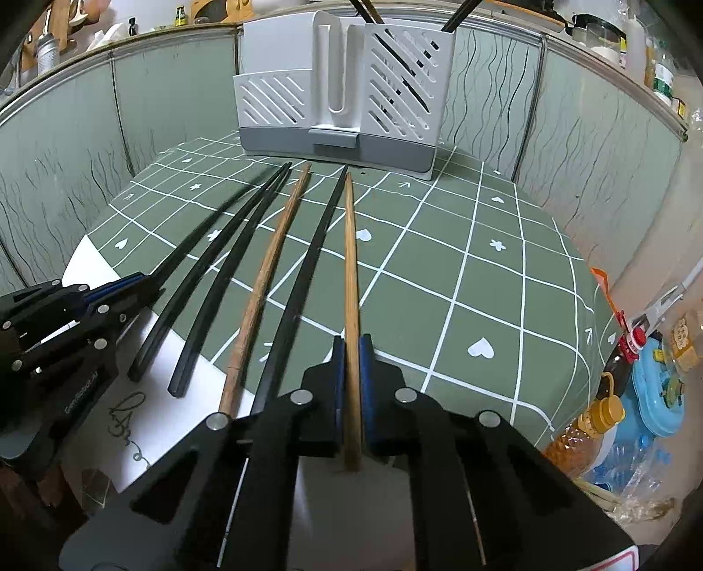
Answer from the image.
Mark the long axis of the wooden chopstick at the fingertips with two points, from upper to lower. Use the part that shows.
(349, 172) and (354, 471)
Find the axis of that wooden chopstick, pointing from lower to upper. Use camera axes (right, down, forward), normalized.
[-0.01, -0.73, 0.68]
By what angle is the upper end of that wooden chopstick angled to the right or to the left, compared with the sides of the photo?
1° left.
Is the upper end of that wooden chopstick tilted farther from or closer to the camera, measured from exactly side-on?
Farther.
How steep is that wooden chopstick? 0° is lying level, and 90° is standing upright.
1°.
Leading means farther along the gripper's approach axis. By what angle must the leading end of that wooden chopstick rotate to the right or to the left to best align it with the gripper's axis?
0°.
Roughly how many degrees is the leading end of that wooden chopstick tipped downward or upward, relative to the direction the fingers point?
31° up.
